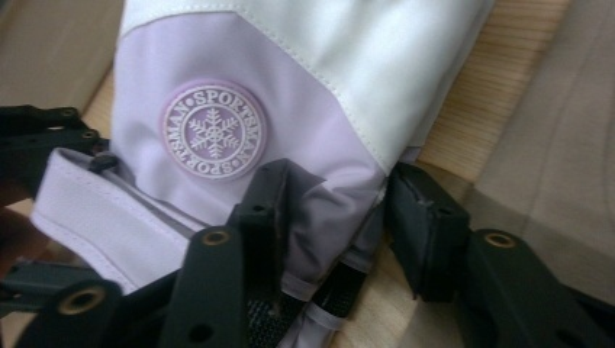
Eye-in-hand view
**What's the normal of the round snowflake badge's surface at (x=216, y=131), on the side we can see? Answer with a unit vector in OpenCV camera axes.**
x=0.06, y=0.30, z=-0.95

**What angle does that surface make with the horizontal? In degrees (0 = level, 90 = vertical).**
49°.

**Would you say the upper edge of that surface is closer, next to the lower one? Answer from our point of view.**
Yes.

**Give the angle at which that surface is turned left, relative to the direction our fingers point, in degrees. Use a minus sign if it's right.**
-3

